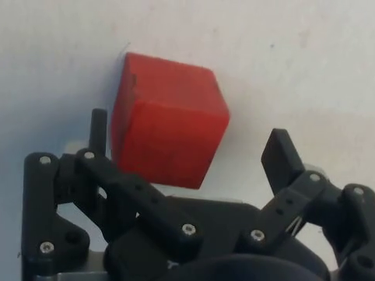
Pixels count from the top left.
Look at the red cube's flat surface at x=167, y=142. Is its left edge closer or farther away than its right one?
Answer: Closer.
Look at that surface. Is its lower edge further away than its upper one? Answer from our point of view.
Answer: Yes.
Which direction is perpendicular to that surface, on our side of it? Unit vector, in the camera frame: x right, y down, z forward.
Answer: x=0.15, y=0.60, z=-0.78
